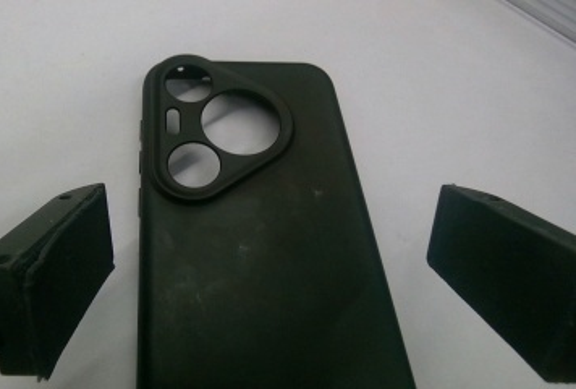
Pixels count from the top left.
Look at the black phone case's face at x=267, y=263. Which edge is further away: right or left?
right
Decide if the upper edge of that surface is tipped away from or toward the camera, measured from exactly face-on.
away
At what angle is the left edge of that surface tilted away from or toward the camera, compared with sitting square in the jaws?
7 deg toward
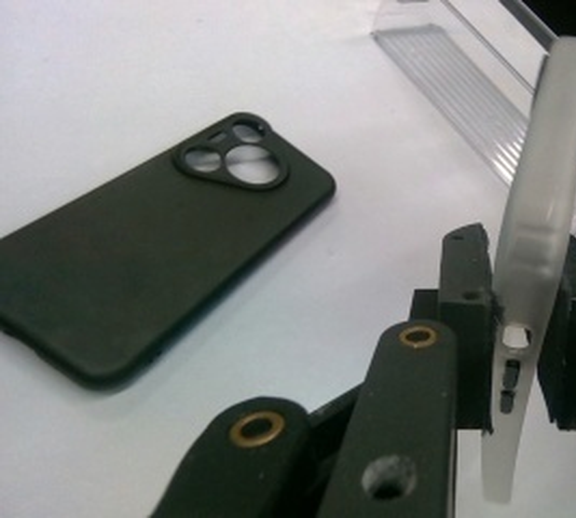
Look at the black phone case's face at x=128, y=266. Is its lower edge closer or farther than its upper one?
closer
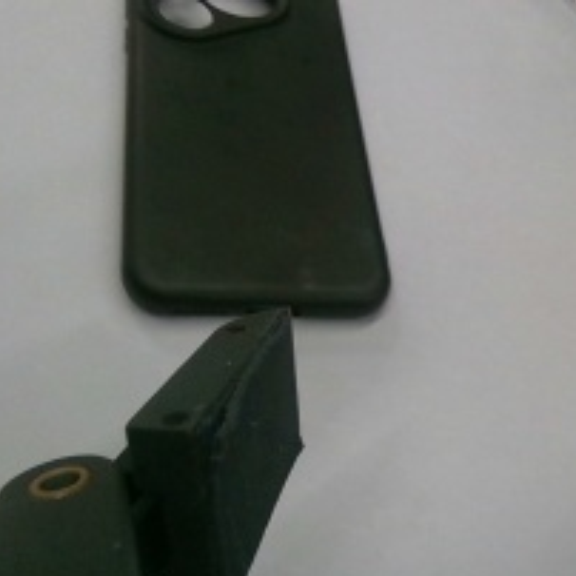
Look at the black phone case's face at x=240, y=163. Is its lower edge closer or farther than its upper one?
closer
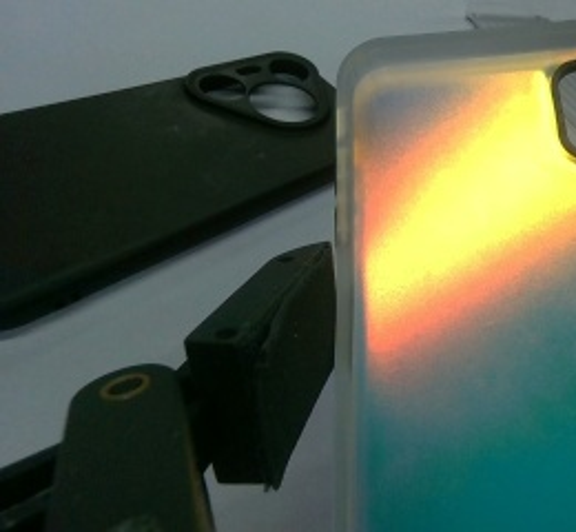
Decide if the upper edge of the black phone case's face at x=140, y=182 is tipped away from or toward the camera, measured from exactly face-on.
away
